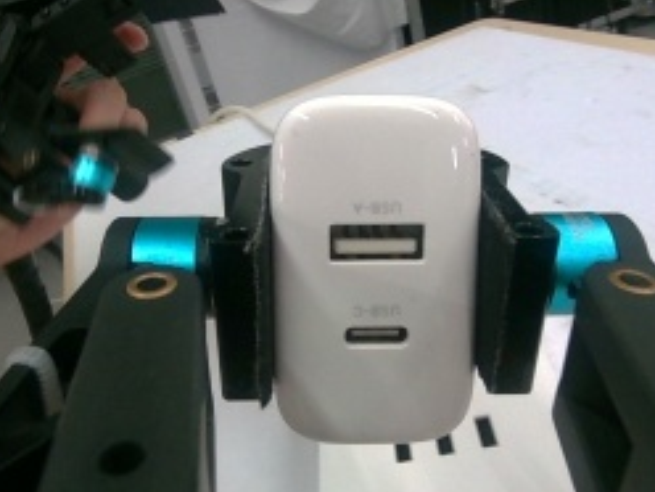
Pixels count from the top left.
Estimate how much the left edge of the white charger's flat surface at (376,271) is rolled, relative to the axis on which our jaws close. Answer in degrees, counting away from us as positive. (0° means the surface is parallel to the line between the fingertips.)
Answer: 2
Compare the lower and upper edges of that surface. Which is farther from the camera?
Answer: lower
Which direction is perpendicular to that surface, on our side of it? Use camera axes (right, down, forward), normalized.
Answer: [-0.01, 0.14, -0.99]
